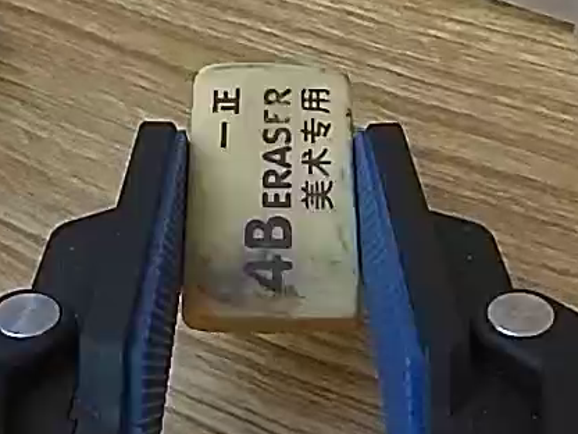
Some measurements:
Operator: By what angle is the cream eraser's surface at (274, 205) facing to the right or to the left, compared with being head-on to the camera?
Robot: 0 degrees
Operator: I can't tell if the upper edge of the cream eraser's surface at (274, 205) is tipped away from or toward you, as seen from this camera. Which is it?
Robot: away
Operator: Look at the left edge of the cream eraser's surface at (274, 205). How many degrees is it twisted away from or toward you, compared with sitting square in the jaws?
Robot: away by 1 degree
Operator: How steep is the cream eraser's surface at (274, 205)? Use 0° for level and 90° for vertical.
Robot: 9 degrees
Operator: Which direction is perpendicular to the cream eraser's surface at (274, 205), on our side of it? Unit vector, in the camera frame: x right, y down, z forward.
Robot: [0.02, -0.35, -0.94]
